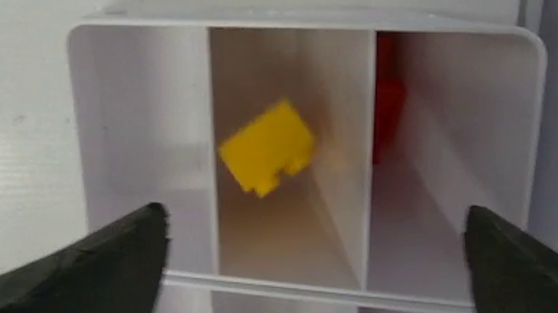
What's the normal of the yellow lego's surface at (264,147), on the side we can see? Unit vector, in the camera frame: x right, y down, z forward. [0.21, -0.14, -0.97]
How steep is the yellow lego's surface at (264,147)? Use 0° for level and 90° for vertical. 26 degrees
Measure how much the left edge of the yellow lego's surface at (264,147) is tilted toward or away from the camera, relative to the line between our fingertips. 18 degrees toward the camera
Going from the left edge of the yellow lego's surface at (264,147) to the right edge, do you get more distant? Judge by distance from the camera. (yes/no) yes
